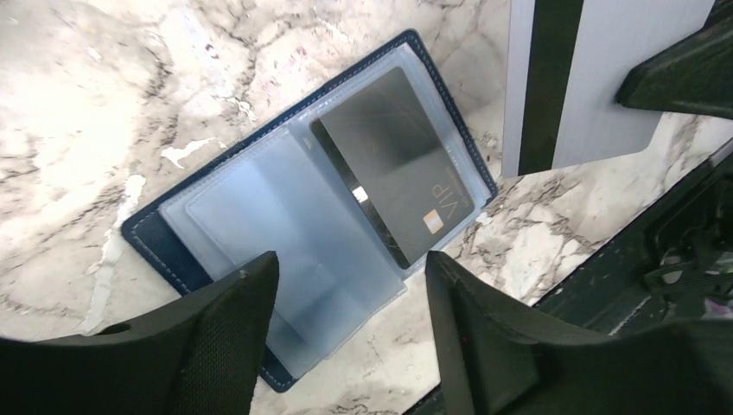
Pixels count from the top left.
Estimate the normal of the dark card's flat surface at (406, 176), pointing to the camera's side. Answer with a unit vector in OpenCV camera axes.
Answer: (0.43, 0.05, -0.90)
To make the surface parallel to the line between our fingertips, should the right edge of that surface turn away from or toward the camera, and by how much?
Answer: Turn it toward the camera by 26 deg
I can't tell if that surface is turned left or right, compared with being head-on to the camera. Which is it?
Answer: Right
